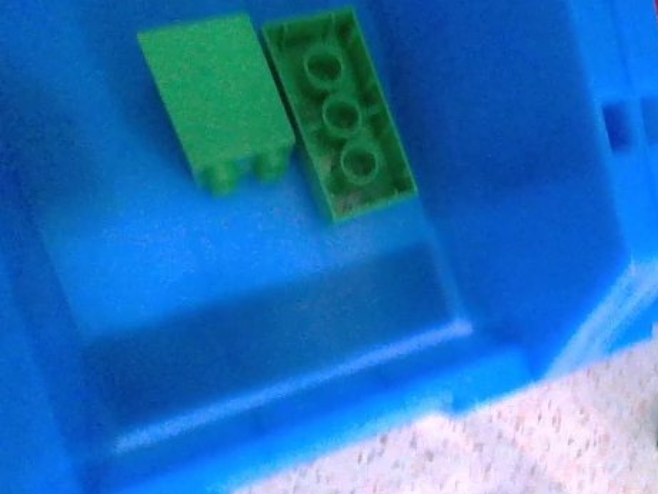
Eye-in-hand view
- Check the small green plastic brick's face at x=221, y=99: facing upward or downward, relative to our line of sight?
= Up.
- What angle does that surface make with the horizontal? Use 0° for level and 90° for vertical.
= 1 deg.
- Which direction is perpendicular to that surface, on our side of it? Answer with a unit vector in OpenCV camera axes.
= x=0.16, y=-0.07, z=-0.99
